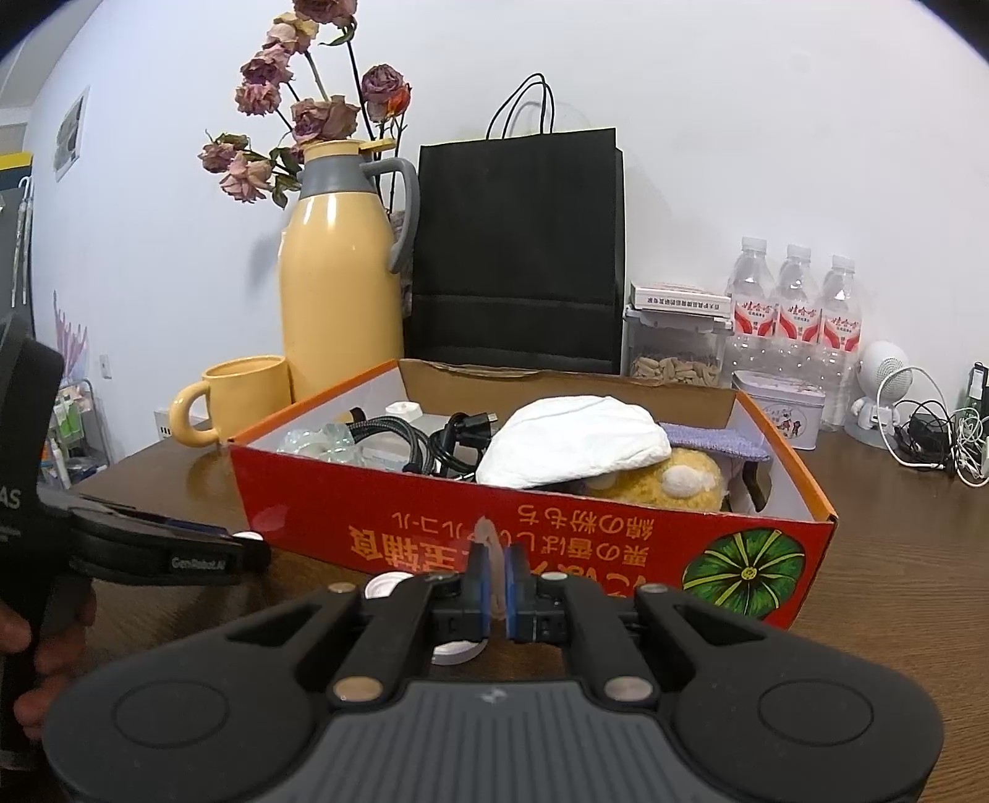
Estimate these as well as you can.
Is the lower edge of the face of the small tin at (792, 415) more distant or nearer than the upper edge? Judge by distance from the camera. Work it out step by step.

Normal (right, down, forward): [-0.27, 0.24, -0.93]
Result: More distant

